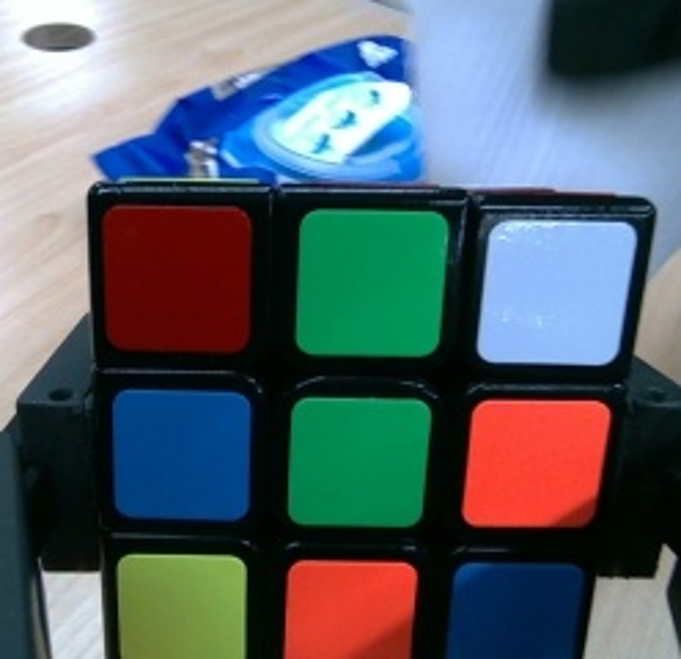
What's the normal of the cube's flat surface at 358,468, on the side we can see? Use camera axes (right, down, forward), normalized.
(0.07, 0.17, -0.98)

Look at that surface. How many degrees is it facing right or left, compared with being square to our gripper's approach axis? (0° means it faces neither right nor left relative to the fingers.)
3° left

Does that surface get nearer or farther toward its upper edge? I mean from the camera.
nearer

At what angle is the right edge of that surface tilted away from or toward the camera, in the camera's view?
6° away from the camera

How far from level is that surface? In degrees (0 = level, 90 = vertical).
53°

